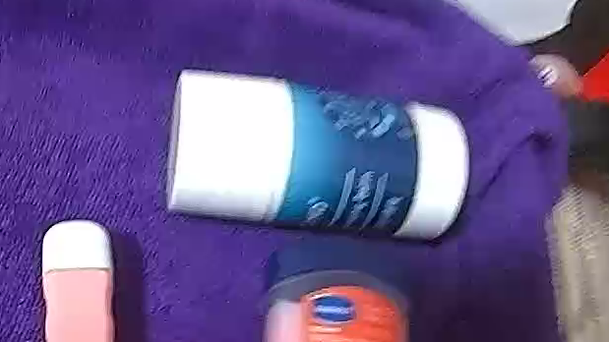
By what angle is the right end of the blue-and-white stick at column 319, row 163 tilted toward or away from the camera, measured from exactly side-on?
away from the camera by 17 degrees

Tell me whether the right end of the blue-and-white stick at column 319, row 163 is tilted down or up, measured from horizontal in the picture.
down

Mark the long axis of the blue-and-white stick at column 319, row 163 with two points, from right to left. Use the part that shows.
column 467, row 187 and column 168, row 143

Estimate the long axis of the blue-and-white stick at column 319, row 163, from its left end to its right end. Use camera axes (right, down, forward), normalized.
(0.96, 0.12, 0.25)

